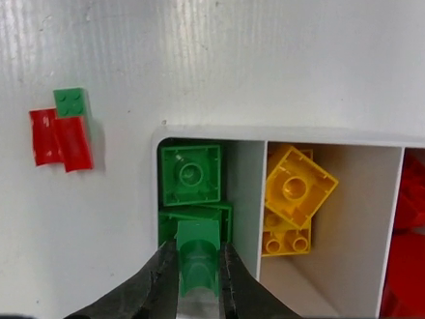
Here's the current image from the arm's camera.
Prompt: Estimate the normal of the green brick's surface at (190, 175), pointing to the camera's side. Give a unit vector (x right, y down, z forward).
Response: x=0.21, y=0.22, z=-0.95

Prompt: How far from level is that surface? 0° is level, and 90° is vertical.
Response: 5°

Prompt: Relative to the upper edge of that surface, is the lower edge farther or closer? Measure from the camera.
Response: farther

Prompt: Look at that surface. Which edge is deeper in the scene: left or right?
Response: right

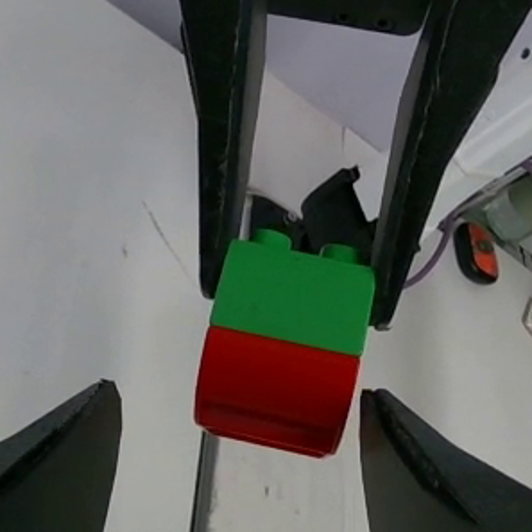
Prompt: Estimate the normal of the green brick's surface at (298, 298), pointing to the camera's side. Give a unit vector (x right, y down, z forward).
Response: x=0.01, y=-0.28, z=-0.96

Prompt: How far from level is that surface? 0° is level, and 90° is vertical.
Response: 43°

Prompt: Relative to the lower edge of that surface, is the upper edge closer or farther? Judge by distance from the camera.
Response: farther

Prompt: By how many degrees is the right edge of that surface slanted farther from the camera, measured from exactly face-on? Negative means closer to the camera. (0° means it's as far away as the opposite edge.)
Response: 3

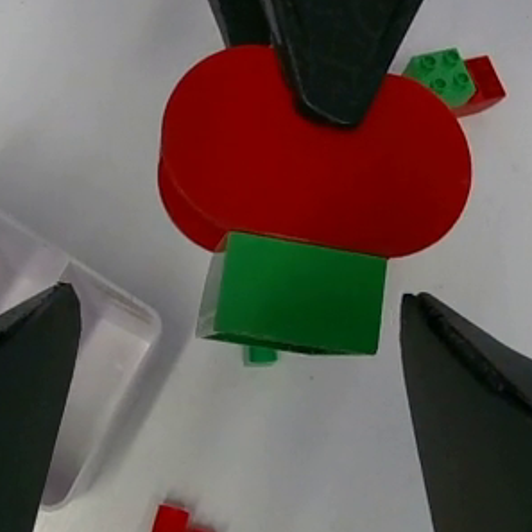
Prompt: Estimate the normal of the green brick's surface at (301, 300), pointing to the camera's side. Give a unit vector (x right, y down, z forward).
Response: x=0.14, y=-0.01, z=-0.99

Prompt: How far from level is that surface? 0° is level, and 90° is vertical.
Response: 16°

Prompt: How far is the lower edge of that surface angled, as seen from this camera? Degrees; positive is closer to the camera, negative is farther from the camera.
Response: -2

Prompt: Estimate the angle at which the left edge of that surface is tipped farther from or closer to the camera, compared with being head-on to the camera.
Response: closer by 11°

